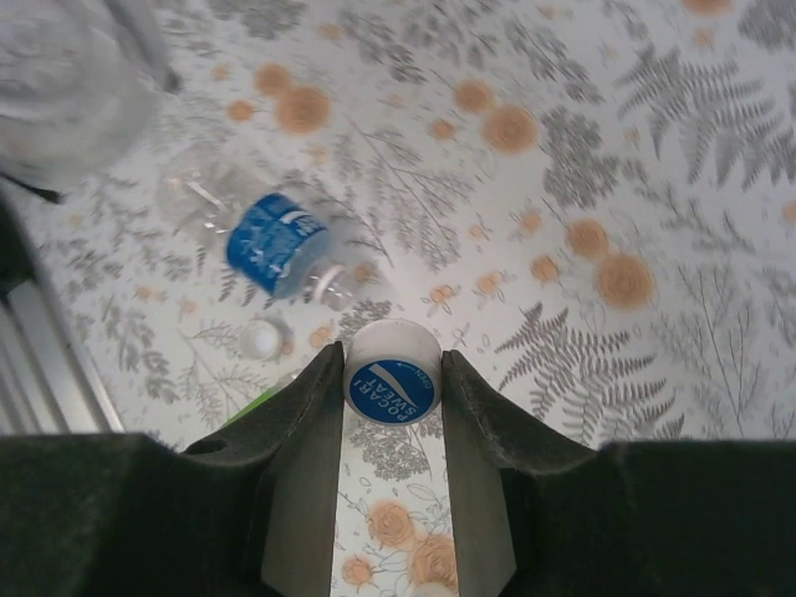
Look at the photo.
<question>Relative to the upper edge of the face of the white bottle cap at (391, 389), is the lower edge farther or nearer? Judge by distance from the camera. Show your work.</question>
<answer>Normal (right, down, forward): x=-0.03, y=0.49, z=-0.87
Result: farther</answer>
